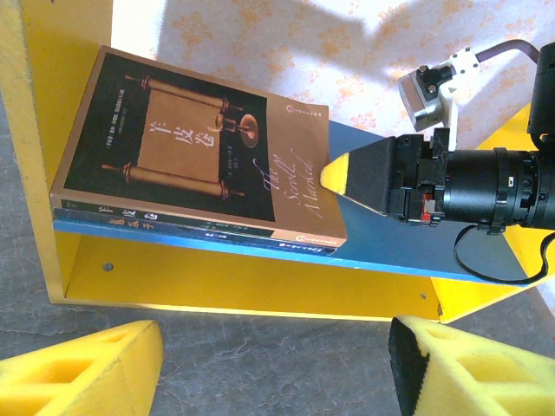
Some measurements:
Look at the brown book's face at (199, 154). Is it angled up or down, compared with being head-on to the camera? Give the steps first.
Normal (right, down, forward): (0.41, -0.51, -0.76)
Result: up

